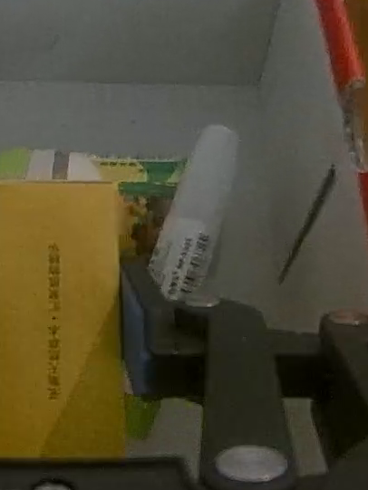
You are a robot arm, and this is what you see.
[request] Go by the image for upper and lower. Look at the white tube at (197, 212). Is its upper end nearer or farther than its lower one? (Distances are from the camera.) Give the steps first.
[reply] Ends: upper (224, 126); lower (168, 298)
Axis, lower to upper (right, down, forward): x=0.30, y=-0.93, z=0.19
Result: farther
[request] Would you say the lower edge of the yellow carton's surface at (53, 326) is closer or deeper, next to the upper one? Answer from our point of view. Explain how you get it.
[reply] Normal (right, down, forward): x=0.13, y=-0.42, z=-0.90
Result: closer
